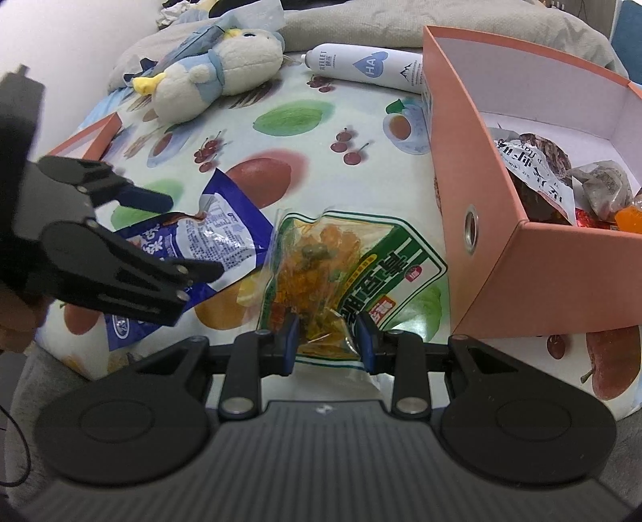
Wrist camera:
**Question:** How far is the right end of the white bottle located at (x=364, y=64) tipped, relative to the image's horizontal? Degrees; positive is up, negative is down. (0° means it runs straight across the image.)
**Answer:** -8

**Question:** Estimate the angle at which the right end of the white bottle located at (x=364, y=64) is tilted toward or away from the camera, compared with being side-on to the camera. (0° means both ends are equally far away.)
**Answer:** Toward the camera by 25°

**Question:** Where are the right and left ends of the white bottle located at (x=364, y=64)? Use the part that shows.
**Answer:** (x=423, y=75) and (x=304, y=59)

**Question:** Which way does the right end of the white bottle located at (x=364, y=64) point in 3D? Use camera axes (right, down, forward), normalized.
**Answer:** x=0.85, y=0.38, z=-0.37

